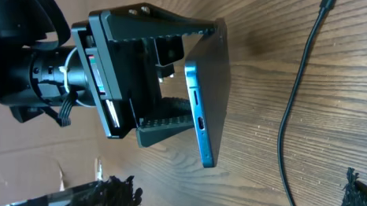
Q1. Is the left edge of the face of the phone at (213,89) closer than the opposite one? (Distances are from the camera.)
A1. yep

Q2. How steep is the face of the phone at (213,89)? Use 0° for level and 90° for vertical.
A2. 51°

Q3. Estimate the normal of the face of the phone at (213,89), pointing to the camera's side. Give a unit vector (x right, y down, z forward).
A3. x=0.95, y=-0.07, z=-0.31

